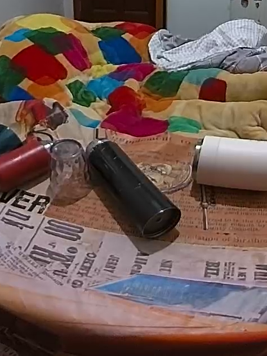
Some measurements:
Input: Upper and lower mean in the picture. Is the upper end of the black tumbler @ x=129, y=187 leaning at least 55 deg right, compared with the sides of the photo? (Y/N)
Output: N
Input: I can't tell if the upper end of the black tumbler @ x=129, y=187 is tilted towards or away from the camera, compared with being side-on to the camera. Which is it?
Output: Away from the camera.
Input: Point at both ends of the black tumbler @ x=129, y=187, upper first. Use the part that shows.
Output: x=95, y=139 and x=165, y=233
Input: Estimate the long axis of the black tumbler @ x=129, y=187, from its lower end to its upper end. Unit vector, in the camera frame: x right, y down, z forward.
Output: x=-0.46, y=-0.63, z=0.62
